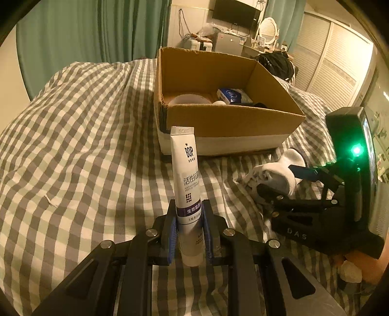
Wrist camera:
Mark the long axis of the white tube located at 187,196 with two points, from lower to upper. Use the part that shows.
194,266 and 181,125
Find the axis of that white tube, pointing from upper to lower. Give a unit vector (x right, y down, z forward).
x=0.07, y=0.99, z=0.13
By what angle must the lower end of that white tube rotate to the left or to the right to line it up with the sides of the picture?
Turn it to the left by 5 deg.
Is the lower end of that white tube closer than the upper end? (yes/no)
No.
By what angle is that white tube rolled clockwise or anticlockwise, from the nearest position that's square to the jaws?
Anticlockwise by 5 deg.
